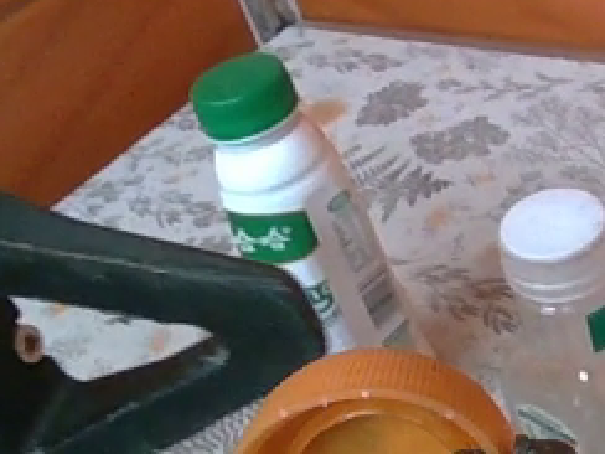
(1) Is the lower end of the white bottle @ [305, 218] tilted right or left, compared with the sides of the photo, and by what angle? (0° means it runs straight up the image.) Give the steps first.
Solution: Ends: lower [396, 366]; upper [213, 68]
Result: 32° right
